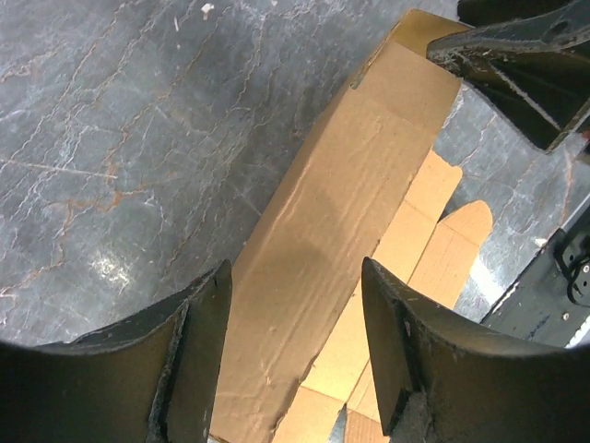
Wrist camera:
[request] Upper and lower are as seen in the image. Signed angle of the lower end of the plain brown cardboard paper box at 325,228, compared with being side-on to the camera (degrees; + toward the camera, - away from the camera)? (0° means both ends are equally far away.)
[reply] 7
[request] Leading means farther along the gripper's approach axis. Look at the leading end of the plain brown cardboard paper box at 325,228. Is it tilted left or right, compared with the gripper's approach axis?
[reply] right
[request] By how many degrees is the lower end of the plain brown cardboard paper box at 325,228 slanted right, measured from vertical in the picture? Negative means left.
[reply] -28
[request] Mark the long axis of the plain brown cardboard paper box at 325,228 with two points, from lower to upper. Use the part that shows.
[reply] 215,436 and 436,15
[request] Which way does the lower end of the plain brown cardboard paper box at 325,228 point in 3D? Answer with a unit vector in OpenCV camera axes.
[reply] x=-0.47, y=0.88, z=-0.06
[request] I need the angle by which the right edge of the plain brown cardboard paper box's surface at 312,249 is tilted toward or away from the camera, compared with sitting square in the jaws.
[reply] 5° away from the camera
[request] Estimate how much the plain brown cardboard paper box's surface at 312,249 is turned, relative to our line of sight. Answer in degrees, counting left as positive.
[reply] -7
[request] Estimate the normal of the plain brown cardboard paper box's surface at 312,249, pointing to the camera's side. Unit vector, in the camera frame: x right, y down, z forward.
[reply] x=0.08, y=-0.02, z=-1.00
